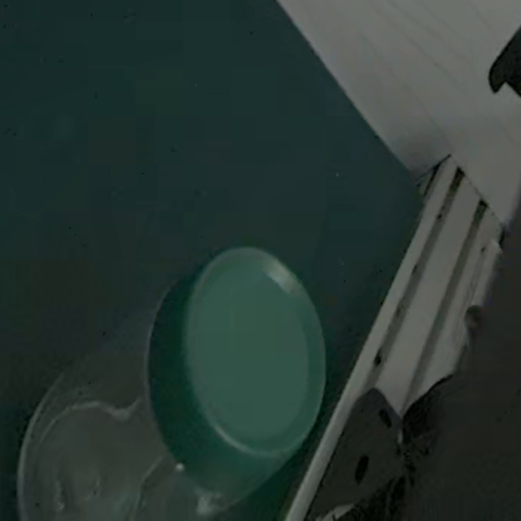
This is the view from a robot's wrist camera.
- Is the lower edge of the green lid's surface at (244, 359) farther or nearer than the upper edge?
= Nearer
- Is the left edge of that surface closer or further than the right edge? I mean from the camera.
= Closer
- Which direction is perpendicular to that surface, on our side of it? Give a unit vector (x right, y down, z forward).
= x=0.64, y=-0.38, z=-0.66
